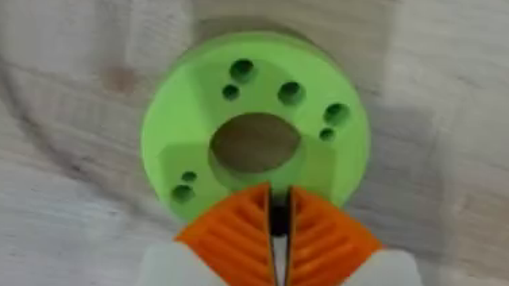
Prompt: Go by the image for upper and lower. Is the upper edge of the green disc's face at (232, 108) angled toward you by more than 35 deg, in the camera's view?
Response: no

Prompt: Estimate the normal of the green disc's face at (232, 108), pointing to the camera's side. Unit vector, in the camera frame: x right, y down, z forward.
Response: [0.02, 0.45, -0.89]

